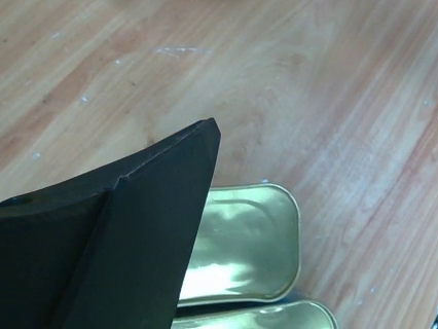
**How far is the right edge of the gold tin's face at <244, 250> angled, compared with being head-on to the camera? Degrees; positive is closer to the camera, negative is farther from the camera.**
1

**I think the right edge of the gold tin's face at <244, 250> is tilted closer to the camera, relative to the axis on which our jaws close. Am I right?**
No.

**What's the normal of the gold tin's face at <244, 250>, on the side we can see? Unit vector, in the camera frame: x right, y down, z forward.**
(-0.09, -0.09, -0.99)

